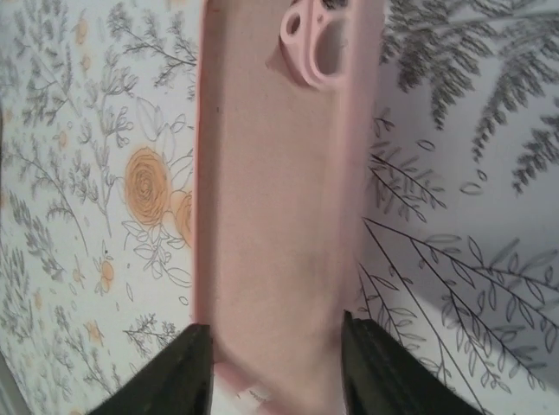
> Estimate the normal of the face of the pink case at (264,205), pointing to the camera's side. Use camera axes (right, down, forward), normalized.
(-0.60, 0.08, -0.80)
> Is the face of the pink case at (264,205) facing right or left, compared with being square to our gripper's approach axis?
left
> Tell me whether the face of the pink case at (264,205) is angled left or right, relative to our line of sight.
left
